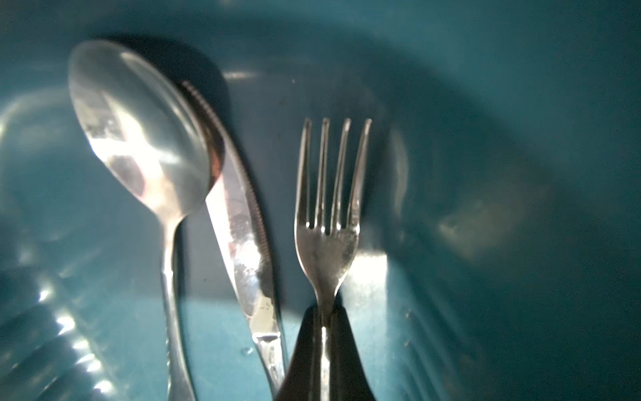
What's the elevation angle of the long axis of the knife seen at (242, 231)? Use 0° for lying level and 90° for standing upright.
1 deg

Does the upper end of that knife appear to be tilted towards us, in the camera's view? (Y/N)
Y

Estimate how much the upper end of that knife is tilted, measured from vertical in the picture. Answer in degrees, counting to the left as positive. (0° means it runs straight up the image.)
13

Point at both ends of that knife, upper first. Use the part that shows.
(208, 80) and (279, 393)

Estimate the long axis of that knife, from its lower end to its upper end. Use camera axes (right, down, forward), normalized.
[-0.09, -0.92, -0.38]

